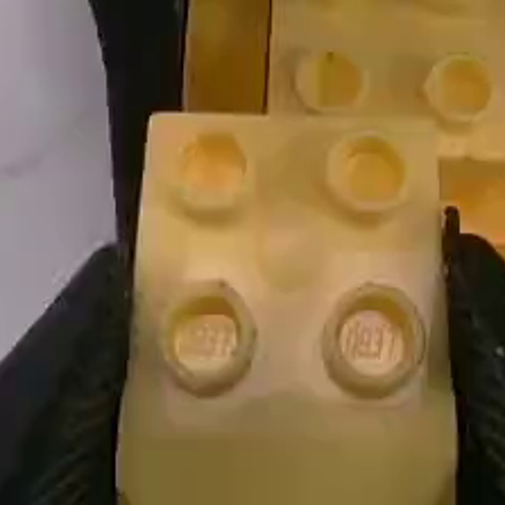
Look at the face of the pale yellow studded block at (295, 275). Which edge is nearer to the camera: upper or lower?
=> The lower edge.
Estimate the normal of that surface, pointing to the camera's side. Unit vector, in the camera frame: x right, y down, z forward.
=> (-0.03, -0.22, -0.97)
